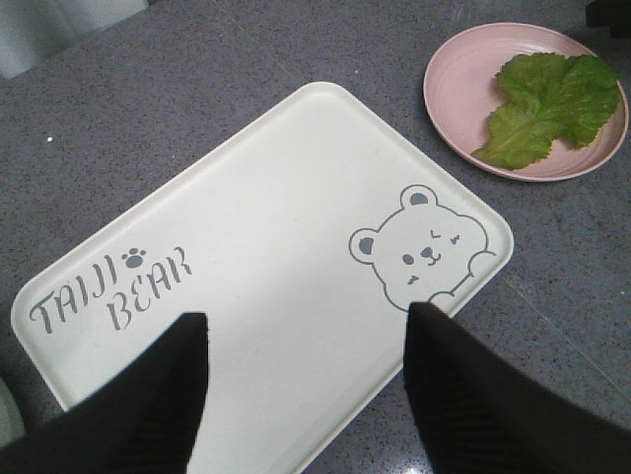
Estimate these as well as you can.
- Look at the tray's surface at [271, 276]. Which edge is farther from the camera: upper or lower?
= the upper edge
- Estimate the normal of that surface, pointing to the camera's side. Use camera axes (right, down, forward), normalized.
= x=0.01, y=-0.40, z=-0.91
